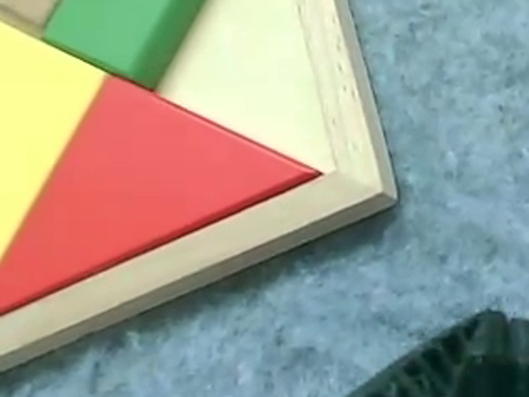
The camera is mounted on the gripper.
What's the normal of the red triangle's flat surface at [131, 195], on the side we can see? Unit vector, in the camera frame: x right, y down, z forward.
(-0.57, -0.25, -0.78)
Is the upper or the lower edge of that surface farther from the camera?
Upper
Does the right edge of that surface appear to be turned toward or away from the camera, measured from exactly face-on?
Toward
